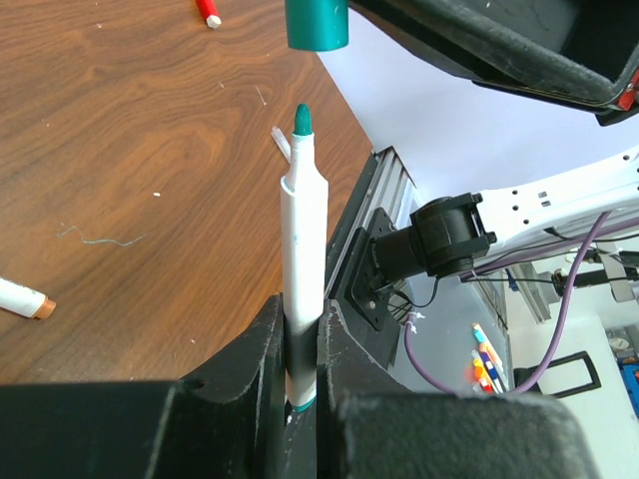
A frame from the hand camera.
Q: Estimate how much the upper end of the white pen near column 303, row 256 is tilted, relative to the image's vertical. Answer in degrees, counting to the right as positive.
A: 1
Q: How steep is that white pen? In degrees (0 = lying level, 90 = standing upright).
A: 34 deg
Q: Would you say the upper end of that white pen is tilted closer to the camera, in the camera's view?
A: Yes
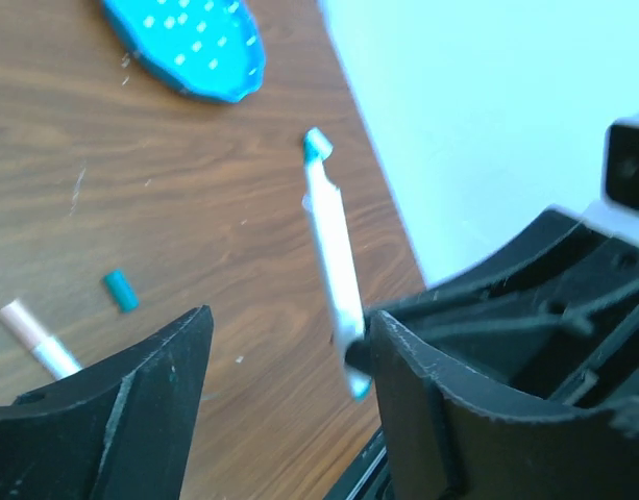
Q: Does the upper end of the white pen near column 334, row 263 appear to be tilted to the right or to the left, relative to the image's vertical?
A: Left
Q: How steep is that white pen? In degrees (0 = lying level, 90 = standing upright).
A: 22 deg
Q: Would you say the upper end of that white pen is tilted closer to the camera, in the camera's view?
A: Yes
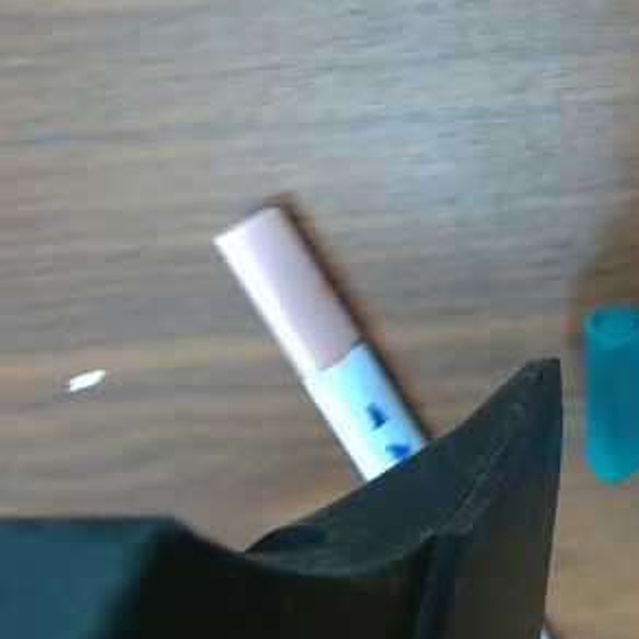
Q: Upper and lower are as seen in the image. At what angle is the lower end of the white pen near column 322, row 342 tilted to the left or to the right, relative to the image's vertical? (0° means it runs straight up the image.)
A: Right by 33 deg
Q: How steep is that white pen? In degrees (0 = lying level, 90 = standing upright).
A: 1 deg
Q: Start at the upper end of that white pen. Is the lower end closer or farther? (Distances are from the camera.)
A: Farther
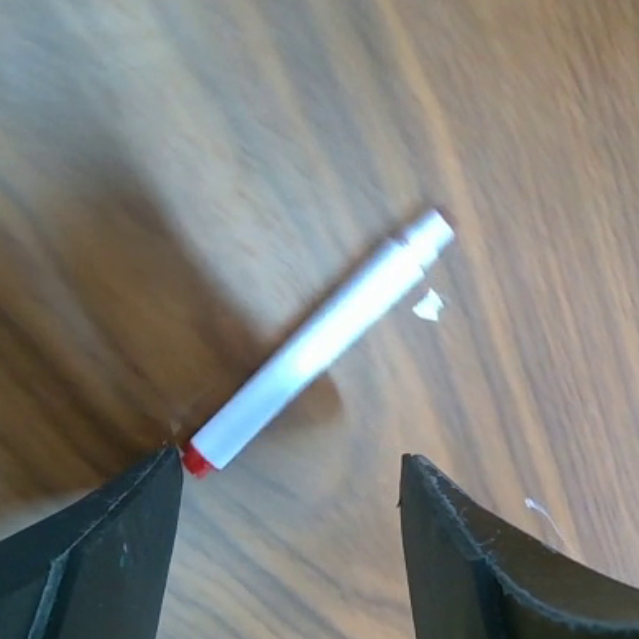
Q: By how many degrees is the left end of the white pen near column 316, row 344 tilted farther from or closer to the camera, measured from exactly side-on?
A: Closer by 7 deg
